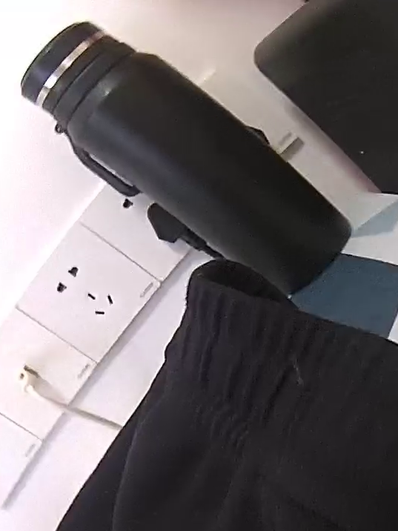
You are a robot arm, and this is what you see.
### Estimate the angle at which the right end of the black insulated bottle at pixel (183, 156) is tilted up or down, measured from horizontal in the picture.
38 deg down

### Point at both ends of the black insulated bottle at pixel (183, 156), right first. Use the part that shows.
(321, 274) and (37, 54)

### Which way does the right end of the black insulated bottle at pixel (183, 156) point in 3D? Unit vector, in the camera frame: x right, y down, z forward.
x=0.76, y=0.63, z=0.17

